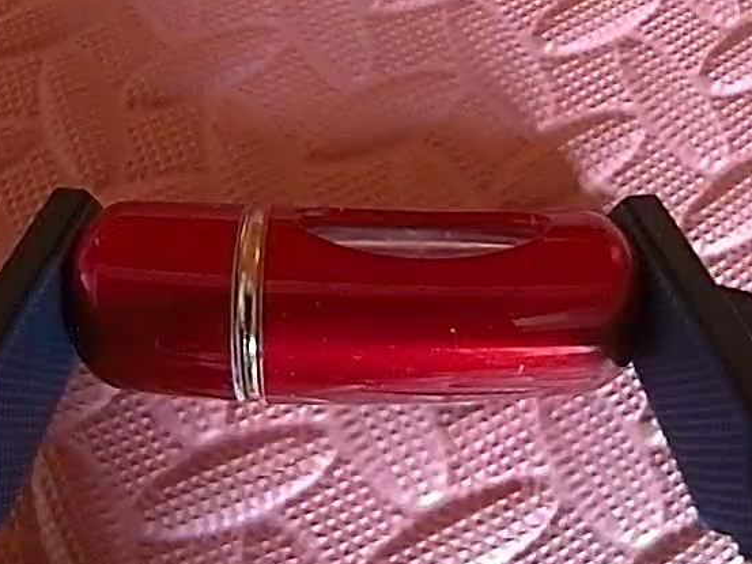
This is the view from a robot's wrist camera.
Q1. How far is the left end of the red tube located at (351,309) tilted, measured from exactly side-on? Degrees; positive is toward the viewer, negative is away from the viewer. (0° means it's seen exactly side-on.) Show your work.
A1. Ends: left (69,291); right (633,303)
Axis, right to left (right, down, forward): [-1.00, -0.02, -0.06]
Result: 2

